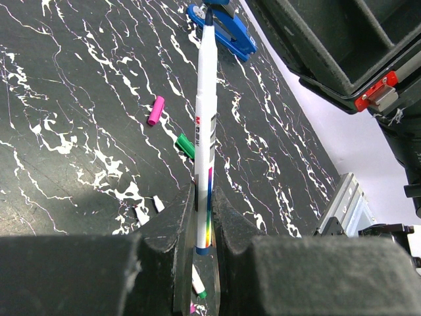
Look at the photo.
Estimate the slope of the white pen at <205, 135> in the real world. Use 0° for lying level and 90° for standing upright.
37 degrees
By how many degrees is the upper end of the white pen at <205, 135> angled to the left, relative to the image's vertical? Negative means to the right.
-2
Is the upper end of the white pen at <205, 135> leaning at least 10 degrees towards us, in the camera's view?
yes
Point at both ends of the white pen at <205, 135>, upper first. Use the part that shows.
<209, 7> and <201, 254>
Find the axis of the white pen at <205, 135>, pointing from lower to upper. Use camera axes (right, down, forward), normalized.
x=0.04, y=-0.93, z=-0.37
